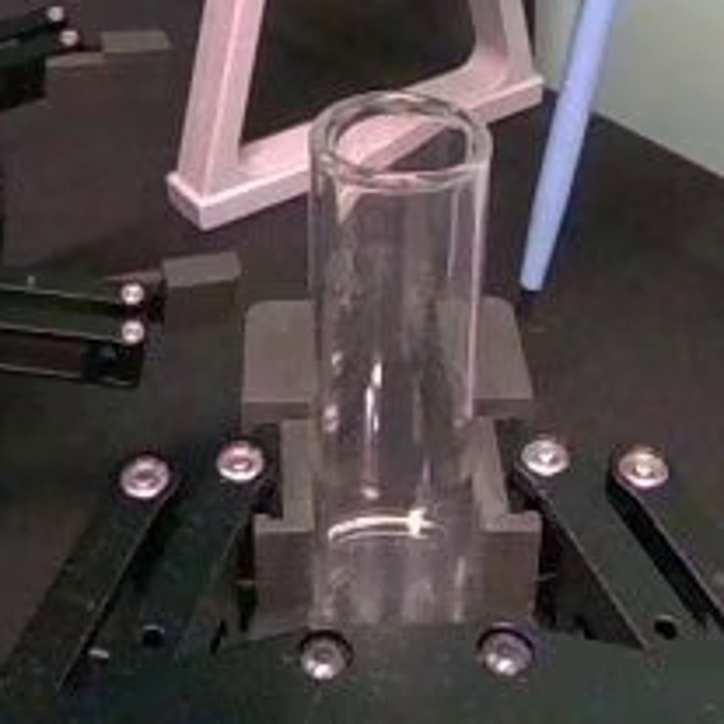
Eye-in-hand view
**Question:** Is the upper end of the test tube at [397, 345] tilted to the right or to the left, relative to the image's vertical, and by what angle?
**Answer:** to the left by 1°

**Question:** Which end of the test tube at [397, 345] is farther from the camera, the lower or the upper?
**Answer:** the lower end

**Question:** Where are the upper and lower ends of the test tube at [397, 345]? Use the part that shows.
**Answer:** [392, 92] and [403, 624]

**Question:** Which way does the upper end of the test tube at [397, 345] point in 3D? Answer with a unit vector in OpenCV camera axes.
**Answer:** x=-0.02, y=-0.89, z=-0.45

